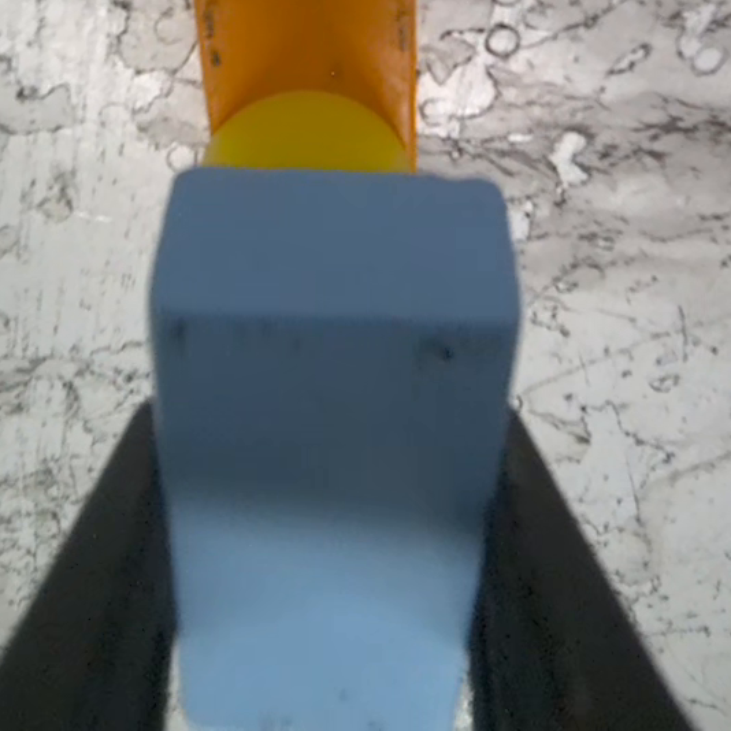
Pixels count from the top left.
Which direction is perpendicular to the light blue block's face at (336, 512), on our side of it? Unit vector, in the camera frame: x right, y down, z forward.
x=0.02, y=0.77, z=-0.64
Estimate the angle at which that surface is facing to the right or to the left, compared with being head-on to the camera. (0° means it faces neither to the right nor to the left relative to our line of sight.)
0°
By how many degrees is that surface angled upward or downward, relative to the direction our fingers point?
0°
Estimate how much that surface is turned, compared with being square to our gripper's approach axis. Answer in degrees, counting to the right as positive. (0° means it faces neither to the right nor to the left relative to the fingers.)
-2
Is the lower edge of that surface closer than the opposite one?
nope
